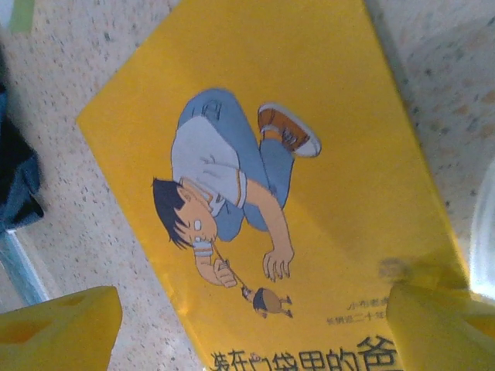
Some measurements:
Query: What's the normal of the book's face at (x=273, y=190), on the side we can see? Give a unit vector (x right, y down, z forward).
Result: (-0.52, 0.30, -0.80)
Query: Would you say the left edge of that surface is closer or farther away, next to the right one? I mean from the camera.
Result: Farther away.
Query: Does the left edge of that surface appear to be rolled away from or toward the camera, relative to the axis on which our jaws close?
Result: Away.
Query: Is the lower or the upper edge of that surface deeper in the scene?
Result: The lower edge.
